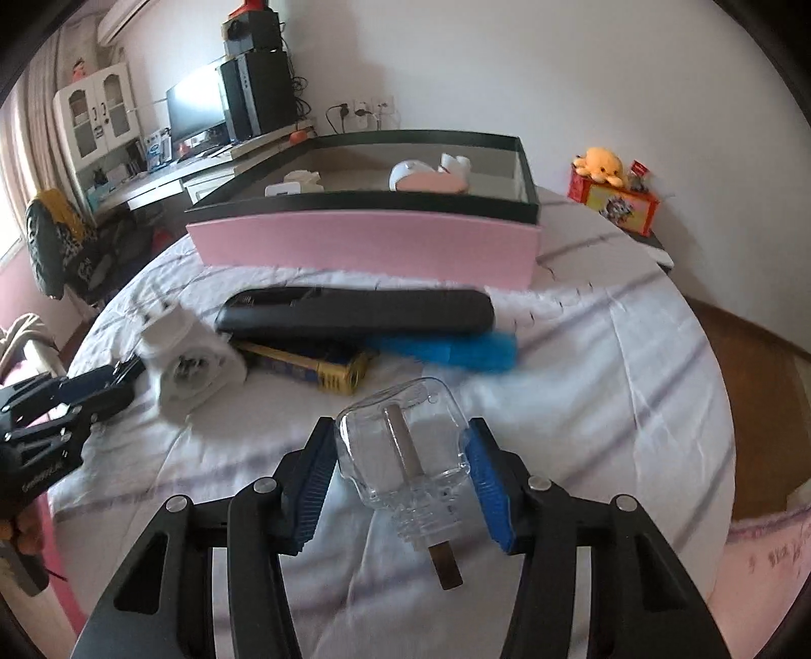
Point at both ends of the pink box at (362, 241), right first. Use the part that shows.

(537, 261) and (186, 245)

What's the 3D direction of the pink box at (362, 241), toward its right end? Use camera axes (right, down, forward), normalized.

x=0.96, y=0.14, z=-0.23

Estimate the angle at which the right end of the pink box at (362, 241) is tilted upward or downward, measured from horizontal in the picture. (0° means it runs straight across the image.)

3° down

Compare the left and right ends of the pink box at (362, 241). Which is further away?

left

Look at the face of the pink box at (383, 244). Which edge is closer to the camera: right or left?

right

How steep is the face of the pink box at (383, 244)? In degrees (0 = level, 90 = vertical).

89°

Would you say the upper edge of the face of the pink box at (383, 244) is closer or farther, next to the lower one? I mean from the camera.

closer

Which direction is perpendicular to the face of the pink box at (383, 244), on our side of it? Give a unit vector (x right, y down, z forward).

x=-0.27, y=0.69, z=-0.68

